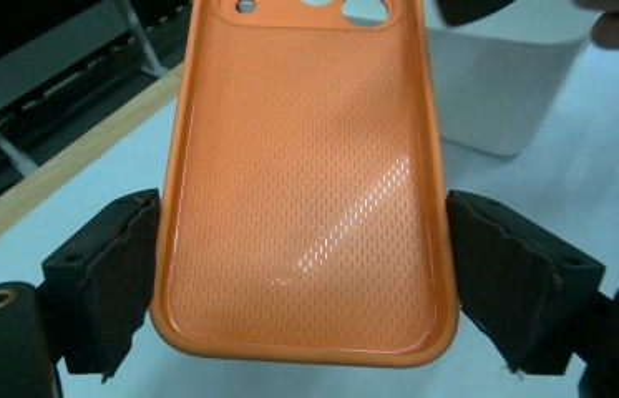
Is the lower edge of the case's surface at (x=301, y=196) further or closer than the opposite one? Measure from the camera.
Closer
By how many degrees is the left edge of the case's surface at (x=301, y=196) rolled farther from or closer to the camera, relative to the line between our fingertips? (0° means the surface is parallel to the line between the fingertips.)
Farther from the camera by 2°
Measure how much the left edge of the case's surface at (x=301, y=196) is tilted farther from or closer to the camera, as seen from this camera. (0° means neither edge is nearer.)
Closer to the camera by 3°
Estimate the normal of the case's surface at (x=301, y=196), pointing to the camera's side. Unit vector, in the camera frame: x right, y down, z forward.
[0.08, -0.32, -0.95]
